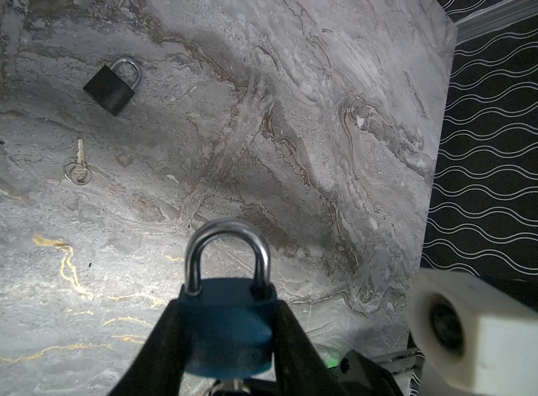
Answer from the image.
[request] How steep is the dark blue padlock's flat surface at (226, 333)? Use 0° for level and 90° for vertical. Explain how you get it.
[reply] Normal (right, down, forward): [0.19, 0.09, -0.98]
Up: [0.60, 0.10, -0.79]
Result: 26 degrees
